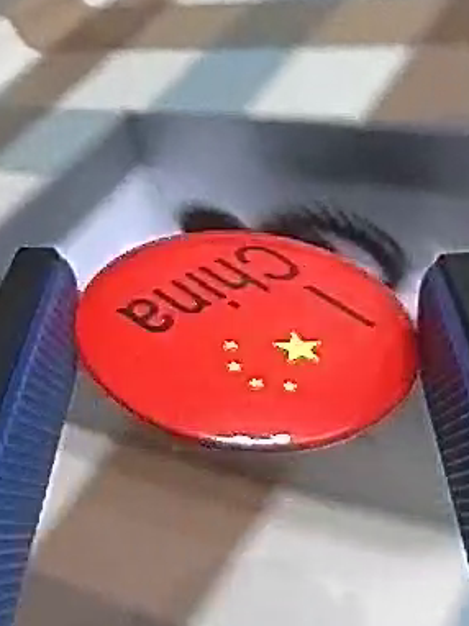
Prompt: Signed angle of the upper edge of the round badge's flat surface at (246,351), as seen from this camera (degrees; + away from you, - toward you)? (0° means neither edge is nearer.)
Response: 43

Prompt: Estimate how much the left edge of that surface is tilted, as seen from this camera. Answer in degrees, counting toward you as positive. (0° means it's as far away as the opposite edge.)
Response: 1

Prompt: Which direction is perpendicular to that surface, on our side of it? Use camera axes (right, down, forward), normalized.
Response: x=0.00, y=-0.70, z=-0.71

